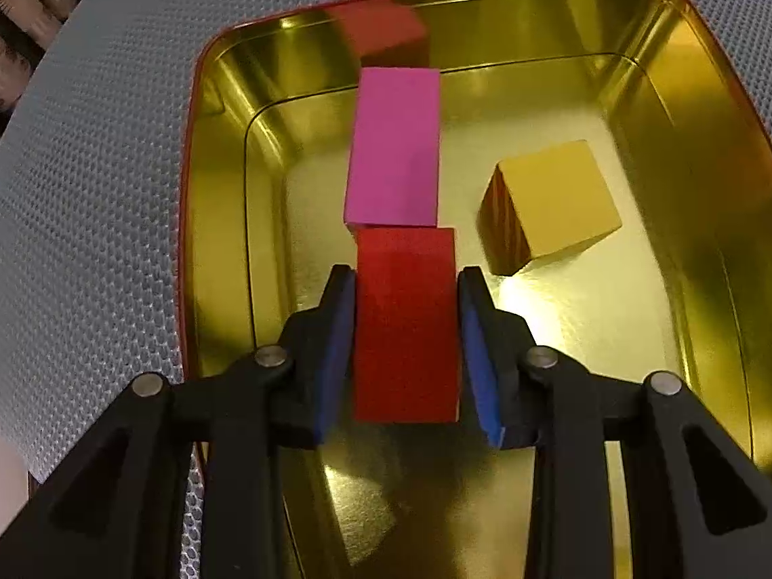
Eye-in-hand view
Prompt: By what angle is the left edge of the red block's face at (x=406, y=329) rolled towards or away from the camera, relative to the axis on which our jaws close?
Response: away by 5°

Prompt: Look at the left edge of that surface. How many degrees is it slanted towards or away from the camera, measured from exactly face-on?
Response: away by 4°

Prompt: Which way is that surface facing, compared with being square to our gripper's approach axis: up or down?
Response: up

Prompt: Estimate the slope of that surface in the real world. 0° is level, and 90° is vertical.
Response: 1°

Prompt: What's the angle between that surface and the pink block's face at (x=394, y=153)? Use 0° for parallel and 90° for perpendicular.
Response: 1°

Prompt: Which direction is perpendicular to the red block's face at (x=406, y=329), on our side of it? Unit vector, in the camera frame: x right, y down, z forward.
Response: (-0.11, -0.09, -0.99)

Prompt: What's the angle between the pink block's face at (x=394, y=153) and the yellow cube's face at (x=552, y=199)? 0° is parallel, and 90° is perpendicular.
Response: 3°

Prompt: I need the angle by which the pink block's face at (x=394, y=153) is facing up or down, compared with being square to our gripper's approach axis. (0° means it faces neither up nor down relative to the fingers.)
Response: up by 39°

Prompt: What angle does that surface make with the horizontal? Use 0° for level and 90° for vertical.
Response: 1°

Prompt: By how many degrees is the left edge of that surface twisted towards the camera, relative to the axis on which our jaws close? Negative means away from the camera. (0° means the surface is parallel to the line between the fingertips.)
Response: -4

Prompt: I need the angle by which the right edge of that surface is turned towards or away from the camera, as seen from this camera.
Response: towards by 5°

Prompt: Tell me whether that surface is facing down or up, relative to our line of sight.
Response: up

